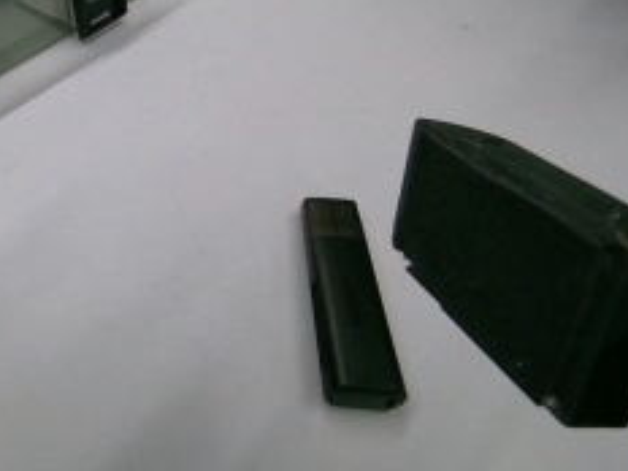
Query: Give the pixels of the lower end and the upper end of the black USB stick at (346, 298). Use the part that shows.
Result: (369, 410) and (325, 195)
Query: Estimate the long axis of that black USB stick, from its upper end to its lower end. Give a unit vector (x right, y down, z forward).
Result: x=0.11, y=0.78, z=-0.61
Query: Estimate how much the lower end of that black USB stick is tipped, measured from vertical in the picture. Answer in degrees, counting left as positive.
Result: -11
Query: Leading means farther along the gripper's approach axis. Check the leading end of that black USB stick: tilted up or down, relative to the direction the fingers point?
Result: up
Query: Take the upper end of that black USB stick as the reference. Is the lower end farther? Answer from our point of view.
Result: no
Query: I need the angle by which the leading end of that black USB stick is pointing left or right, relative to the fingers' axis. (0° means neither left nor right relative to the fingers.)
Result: right by 7 deg
